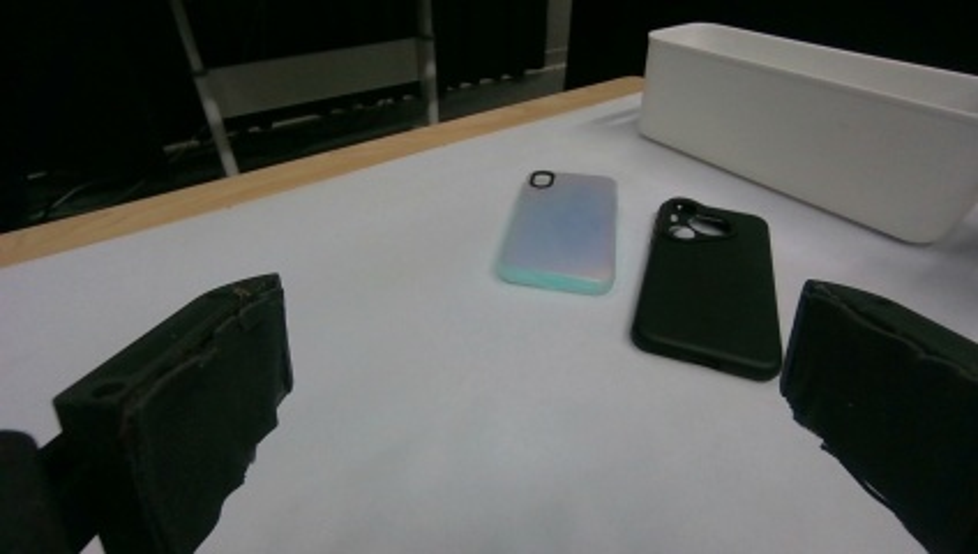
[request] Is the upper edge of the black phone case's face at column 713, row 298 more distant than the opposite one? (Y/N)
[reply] Y
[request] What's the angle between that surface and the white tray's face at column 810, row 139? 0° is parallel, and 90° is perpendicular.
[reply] 87 degrees.
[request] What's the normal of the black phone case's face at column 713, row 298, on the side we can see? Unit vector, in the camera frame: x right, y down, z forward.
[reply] (0.01, -0.78, -0.62)
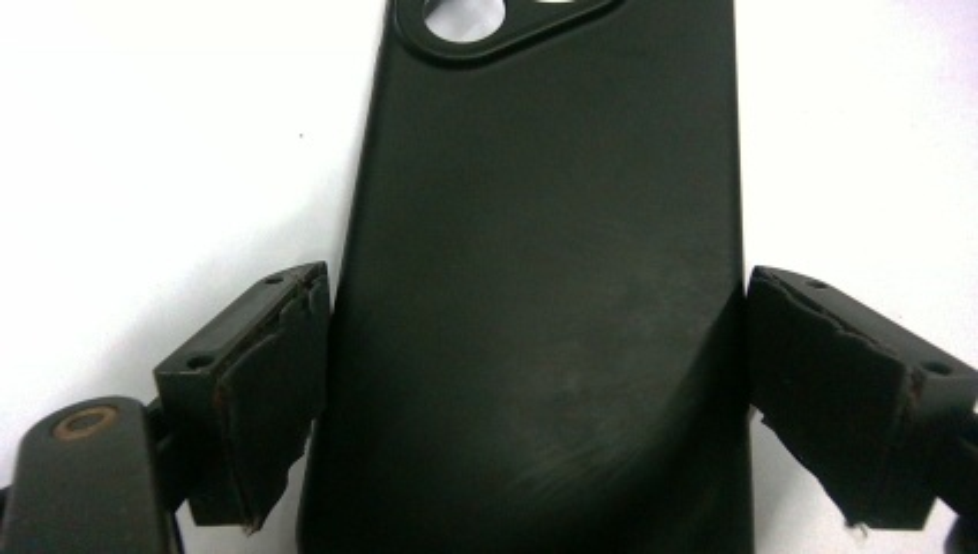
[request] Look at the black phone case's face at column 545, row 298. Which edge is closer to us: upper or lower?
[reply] The lower edge.
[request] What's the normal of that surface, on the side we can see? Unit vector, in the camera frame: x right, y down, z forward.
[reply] (0.00, -0.23, -0.97)
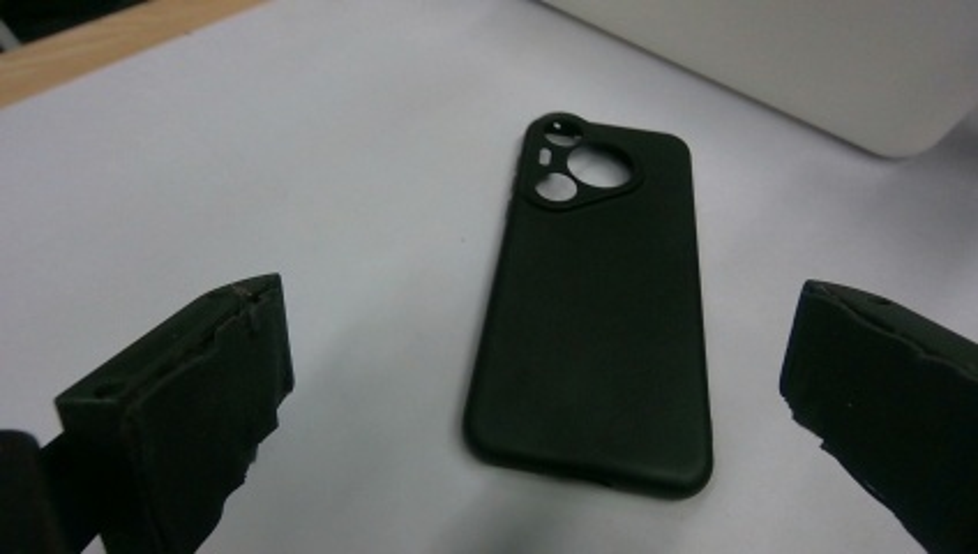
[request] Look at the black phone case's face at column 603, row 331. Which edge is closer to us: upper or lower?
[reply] The lower edge.
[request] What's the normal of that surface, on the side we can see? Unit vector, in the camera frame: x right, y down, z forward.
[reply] (0.03, -0.57, -0.82)
